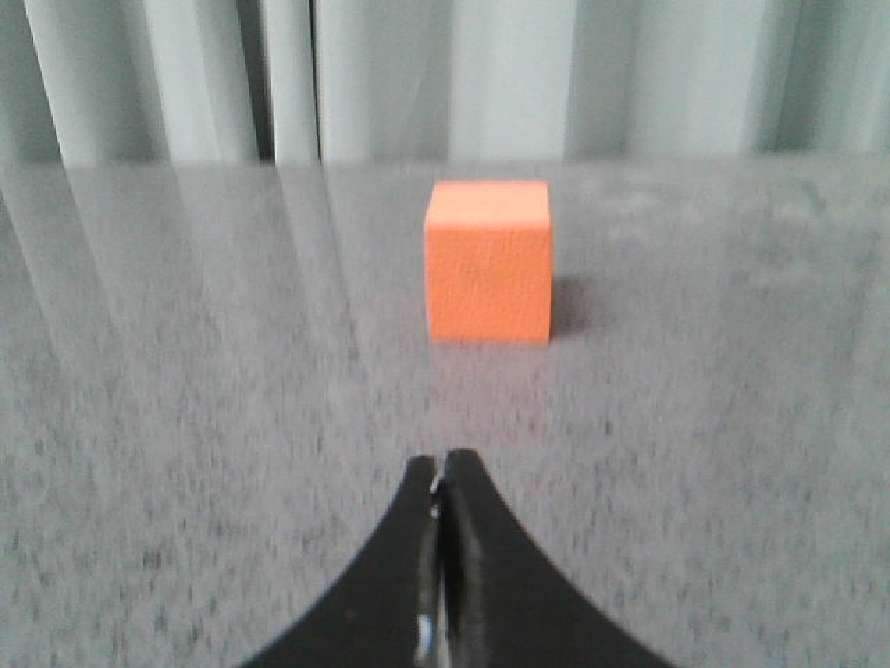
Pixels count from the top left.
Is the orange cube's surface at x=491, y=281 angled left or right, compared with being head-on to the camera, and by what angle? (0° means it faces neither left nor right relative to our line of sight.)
3° left
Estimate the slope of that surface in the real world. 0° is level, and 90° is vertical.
90°
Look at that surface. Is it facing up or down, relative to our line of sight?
down
